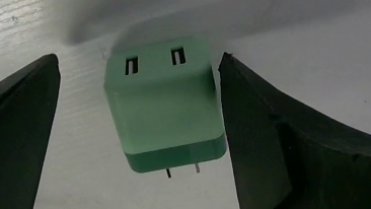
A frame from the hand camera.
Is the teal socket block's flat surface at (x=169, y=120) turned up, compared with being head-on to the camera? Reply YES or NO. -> NO
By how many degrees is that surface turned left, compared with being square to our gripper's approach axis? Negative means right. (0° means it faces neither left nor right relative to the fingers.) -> -5
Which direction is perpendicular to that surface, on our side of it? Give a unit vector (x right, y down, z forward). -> [0.14, 0.56, -0.81]
